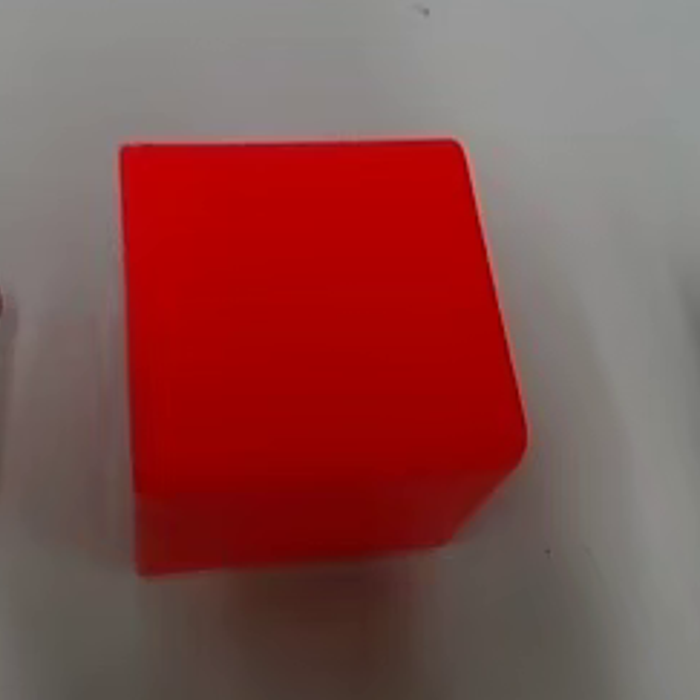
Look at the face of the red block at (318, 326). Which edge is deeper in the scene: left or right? Right.
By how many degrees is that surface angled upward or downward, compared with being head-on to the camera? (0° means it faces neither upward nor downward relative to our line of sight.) 23° up.
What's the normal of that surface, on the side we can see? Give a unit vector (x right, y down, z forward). (0.17, -0.37, -0.91)
